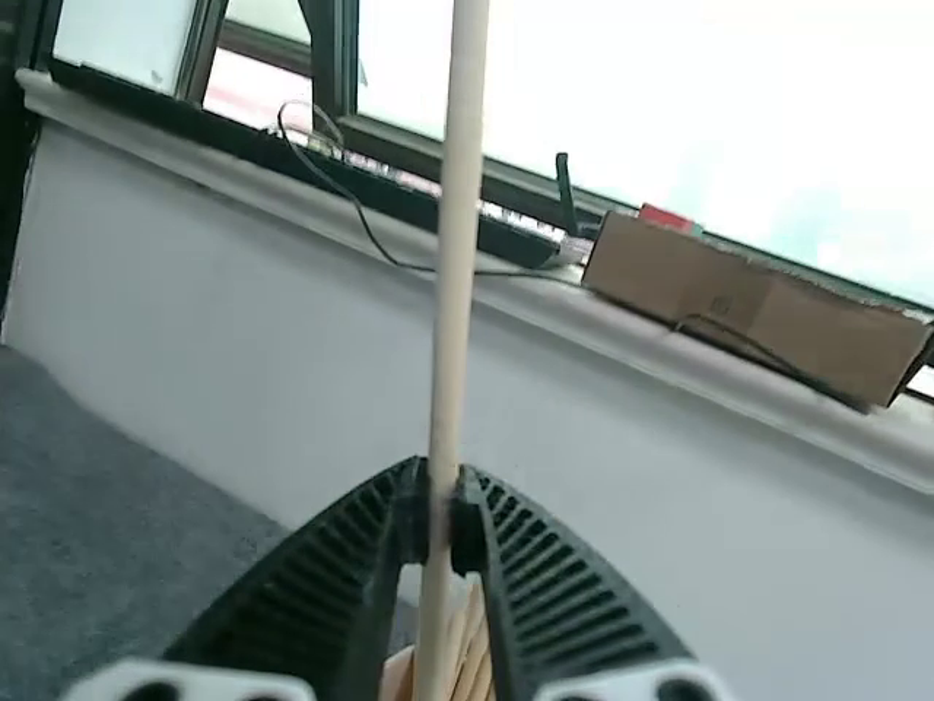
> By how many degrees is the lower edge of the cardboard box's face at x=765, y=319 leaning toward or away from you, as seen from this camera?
Away by 5°.
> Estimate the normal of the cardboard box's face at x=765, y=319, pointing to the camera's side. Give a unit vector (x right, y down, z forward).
x=-0.50, y=0.13, z=-0.86
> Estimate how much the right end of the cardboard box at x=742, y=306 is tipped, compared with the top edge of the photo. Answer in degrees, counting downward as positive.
23
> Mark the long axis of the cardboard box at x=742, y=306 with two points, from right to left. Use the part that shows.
x=914, y=380 and x=594, y=243
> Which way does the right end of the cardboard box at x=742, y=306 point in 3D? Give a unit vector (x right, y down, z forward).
x=0.81, y=0.44, z=-0.40
